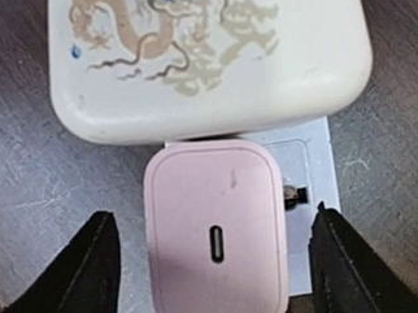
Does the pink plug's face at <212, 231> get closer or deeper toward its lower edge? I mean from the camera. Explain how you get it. Normal (right, down, forward): [-0.15, 0.11, -0.98]
Result: deeper
